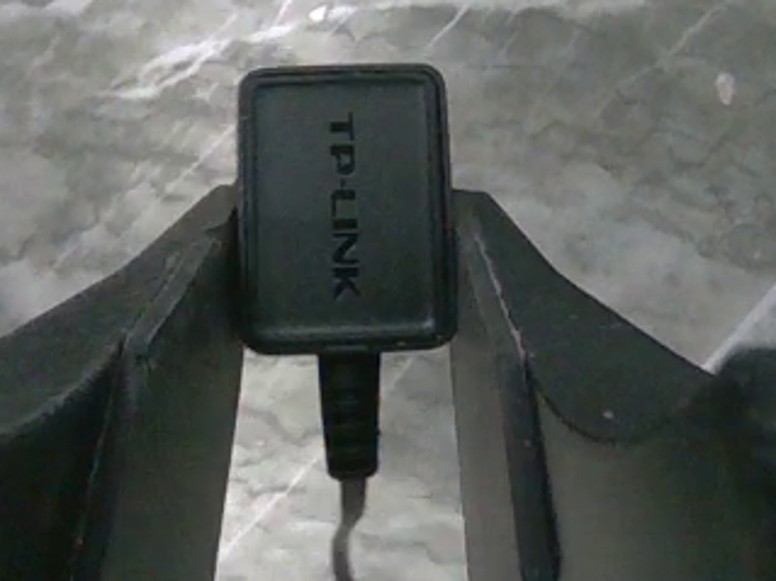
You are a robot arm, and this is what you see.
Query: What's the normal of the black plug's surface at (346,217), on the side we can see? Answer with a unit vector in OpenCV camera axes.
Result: x=0.02, y=0.02, z=-1.00
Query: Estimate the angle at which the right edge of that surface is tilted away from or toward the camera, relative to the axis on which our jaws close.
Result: away from the camera by 2°
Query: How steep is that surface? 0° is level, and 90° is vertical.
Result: 6°
